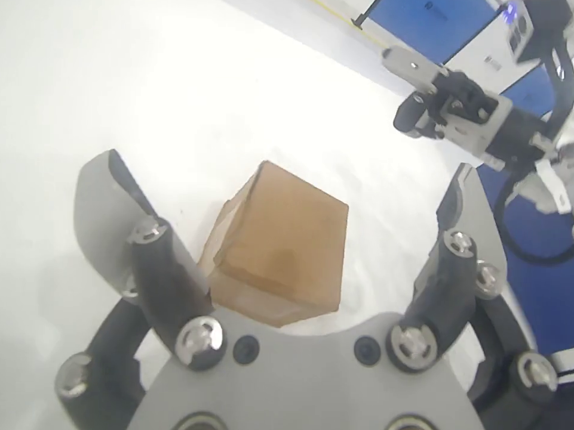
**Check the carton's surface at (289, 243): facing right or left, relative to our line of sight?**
right

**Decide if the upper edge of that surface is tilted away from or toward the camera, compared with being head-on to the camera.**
away

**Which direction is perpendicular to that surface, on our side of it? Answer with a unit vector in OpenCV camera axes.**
[0.49, -0.41, -0.77]

